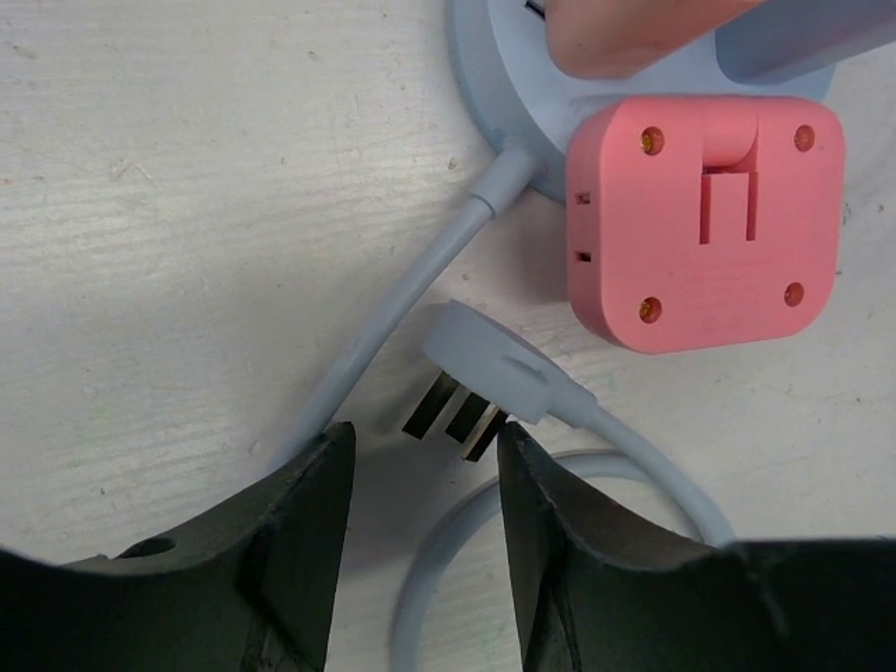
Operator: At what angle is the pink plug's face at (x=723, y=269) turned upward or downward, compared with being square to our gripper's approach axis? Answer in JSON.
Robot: {"direction": "up", "degrees": 38}
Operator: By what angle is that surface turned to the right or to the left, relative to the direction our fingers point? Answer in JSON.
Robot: {"direction": "right", "degrees": 15}
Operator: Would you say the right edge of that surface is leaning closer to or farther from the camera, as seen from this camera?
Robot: Farther.
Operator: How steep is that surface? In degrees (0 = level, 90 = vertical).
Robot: 2°.
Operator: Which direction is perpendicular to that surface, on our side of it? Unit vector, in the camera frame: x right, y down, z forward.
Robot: x=0.21, y=0.16, z=-0.97
